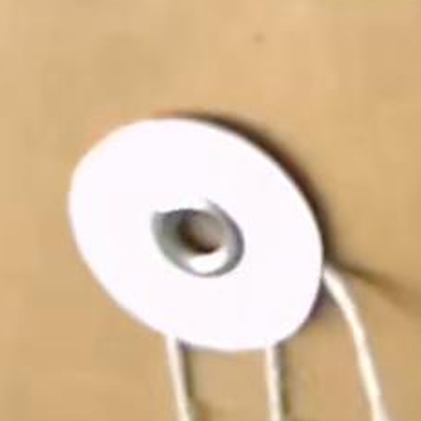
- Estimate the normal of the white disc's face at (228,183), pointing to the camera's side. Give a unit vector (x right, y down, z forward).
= x=-0.35, y=0.55, z=-0.75
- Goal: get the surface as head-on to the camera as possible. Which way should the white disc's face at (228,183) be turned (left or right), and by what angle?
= Turn it 24 degrees right
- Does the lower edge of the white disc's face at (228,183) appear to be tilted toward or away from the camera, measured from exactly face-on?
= Away from the camera
